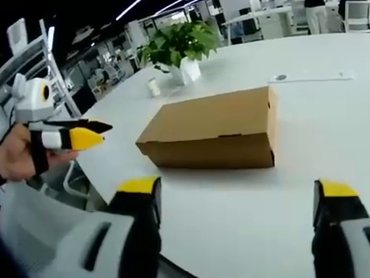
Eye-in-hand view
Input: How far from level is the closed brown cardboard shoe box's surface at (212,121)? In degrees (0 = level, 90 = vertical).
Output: 0 deg.
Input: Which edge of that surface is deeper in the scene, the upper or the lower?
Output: The upper edge.
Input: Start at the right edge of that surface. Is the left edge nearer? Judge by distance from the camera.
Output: No.
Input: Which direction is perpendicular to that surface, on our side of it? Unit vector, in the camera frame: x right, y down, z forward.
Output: x=-0.44, y=-0.71, z=-0.55
